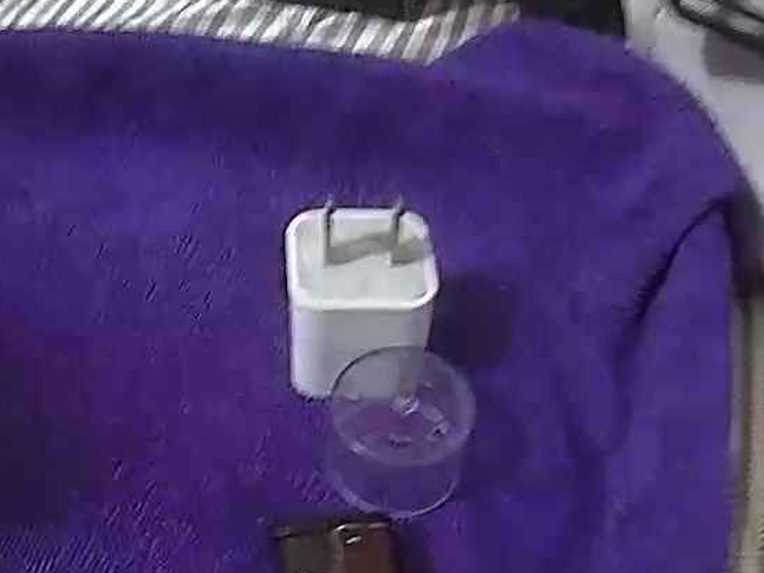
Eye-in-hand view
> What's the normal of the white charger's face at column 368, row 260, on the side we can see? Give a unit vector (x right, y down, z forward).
(0.08, -0.67, -0.74)
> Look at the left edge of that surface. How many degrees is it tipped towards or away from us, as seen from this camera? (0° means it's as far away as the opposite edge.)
5° towards
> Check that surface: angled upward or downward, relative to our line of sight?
up
